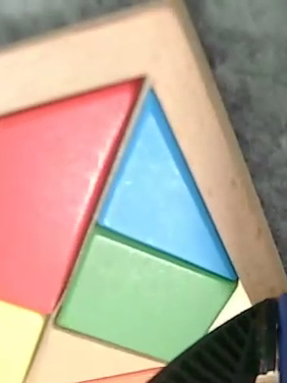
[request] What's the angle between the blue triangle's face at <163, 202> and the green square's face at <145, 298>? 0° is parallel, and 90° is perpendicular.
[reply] 3°
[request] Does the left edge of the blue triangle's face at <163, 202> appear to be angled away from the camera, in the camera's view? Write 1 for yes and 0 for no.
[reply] 1
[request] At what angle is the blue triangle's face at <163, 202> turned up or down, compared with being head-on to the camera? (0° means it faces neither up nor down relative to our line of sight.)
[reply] 35° down
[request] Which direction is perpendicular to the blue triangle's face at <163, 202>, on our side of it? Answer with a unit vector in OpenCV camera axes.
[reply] [-0.25, 0.55, -0.80]
